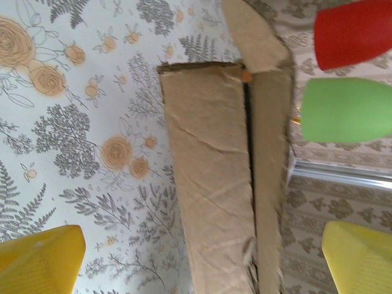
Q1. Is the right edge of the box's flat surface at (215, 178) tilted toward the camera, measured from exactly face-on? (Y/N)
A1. Y

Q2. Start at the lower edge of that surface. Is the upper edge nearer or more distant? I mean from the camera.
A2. Nearer

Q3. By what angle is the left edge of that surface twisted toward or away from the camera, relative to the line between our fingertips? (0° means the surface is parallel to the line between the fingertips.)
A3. Away by 17°

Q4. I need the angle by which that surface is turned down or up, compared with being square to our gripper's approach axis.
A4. Up by 8°

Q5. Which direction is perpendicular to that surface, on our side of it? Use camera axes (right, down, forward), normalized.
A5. (-0.30, 0.30, -0.90)

